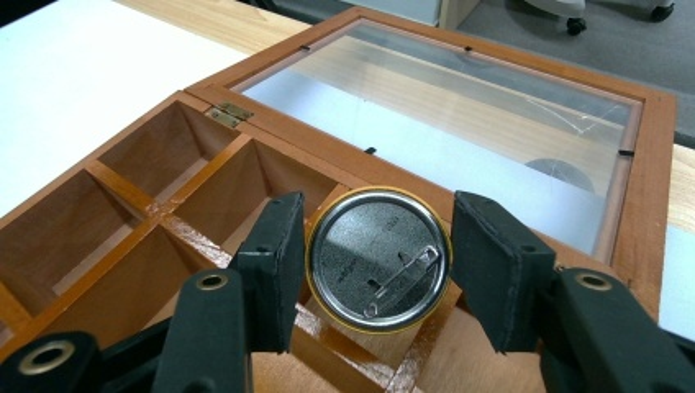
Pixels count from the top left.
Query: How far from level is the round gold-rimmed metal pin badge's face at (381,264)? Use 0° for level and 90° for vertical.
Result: 23°
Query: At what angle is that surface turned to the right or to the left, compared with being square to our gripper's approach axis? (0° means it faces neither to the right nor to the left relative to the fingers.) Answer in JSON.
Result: {"direction": "left", "degrees": 6}
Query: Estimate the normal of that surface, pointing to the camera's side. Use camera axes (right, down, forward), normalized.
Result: (-0.09, -0.20, -0.98)
